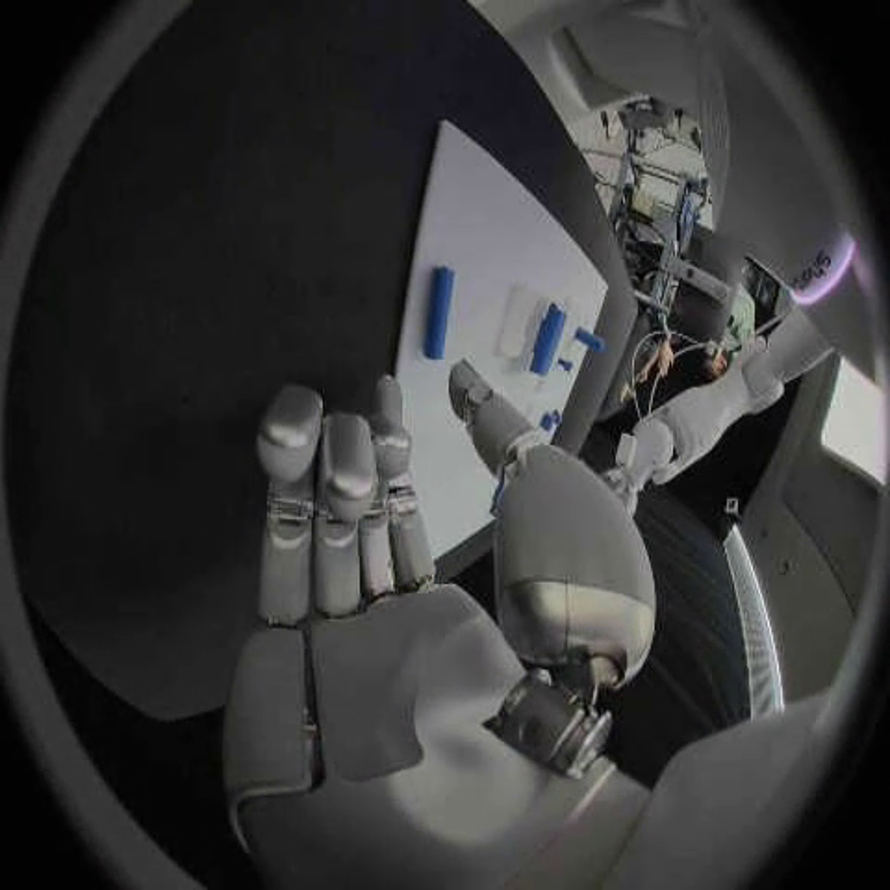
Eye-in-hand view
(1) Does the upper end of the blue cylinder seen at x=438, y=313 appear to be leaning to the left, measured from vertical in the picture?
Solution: No.
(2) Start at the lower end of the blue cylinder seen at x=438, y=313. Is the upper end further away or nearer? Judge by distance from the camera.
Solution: Nearer.
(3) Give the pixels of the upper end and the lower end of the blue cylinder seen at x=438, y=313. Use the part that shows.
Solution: x=445, y=267 and x=432, y=359
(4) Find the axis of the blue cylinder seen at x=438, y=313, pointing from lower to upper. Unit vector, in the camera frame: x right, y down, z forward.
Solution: [0.18, -0.81, -0.56]
